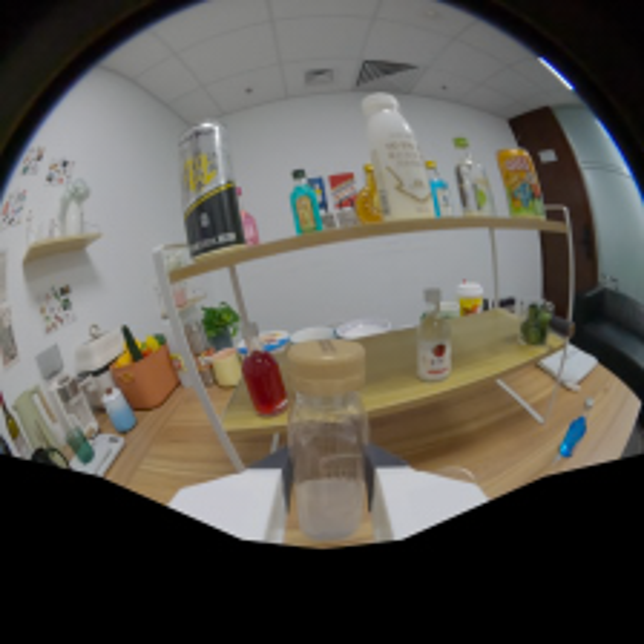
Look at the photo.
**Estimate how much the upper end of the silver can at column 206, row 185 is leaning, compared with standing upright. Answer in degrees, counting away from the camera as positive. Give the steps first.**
Ends: upper column 201, row 123; lower column 218, row 249
Axis, lower to upper (right, down, forward): (-0.19, -0.94, -0.30)
Up: (-0.18, -0.94, -0.29)
Result: 0

